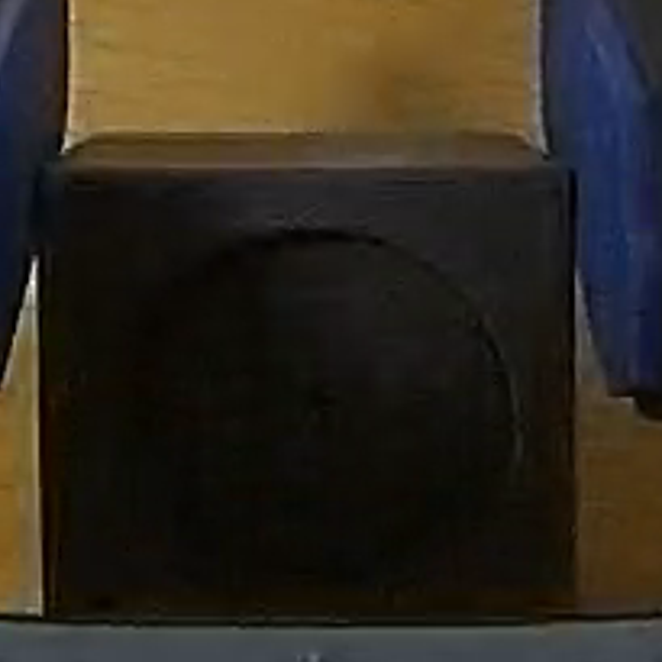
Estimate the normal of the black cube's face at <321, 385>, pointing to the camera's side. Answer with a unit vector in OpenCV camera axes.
(0.01, 0.26, -0.97)
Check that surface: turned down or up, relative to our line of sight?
down
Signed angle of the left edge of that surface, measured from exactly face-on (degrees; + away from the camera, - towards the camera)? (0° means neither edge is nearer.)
0
